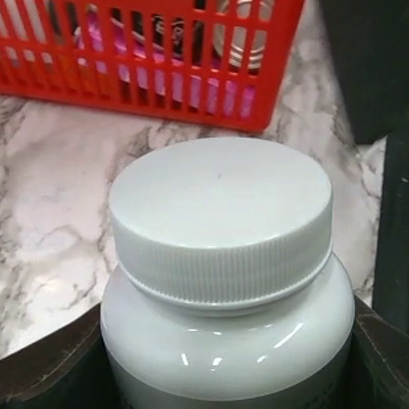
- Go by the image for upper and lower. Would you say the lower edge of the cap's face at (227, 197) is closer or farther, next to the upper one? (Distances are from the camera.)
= Closer.
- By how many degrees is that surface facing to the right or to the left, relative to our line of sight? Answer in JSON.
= {"direction": "left", "degrees": 5}
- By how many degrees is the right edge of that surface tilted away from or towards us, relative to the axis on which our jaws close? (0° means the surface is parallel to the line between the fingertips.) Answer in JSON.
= {"direction": "none", "degrees": 0}
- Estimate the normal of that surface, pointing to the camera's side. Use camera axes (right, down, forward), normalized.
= (-0.07, -0.84, -0.53)
